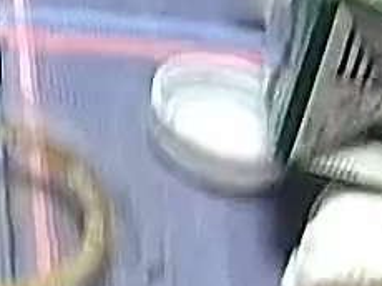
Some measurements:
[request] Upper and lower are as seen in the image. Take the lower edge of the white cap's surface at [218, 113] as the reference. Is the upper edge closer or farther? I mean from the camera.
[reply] Farther
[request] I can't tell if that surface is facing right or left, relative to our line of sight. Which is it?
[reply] Right
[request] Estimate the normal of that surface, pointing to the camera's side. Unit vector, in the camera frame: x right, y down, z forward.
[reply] x=0.30, y=-0.70, z=-0.65
